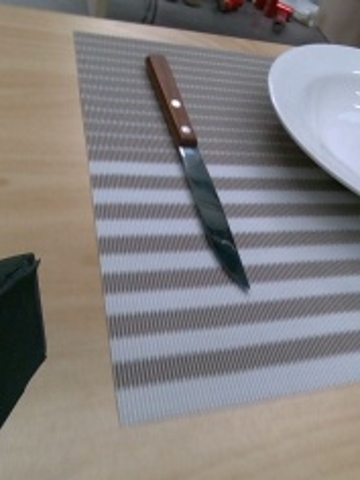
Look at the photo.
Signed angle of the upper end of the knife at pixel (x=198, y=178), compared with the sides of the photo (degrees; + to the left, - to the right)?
21

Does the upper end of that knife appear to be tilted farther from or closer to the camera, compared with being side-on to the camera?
farther from the camera

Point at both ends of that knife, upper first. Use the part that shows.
(x=151, y=55) and (x=241, y=291)

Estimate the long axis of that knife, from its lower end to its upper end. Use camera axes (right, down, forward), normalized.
[-0.26, -0.80, 0.54]

